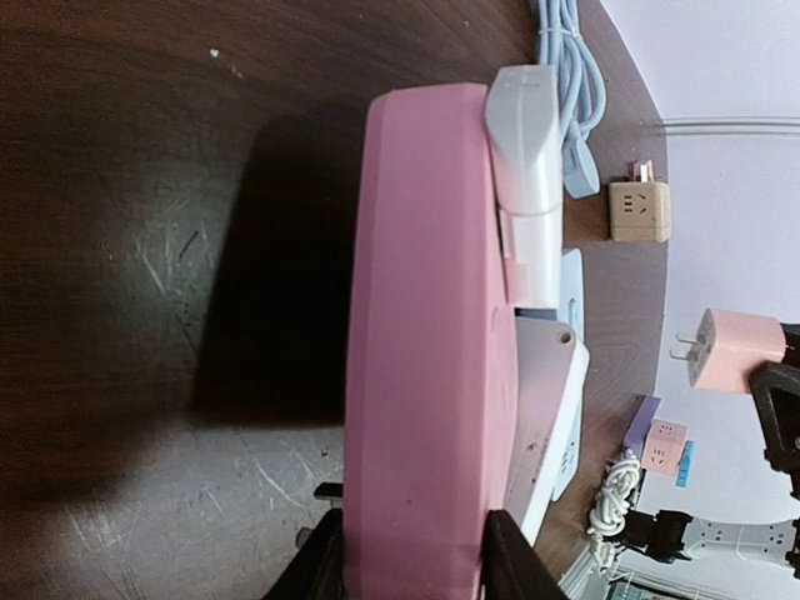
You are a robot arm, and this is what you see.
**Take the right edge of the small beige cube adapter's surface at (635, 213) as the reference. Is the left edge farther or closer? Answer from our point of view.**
farther

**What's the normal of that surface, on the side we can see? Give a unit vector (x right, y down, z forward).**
x=-0.68, y=0.22, z=-0.70

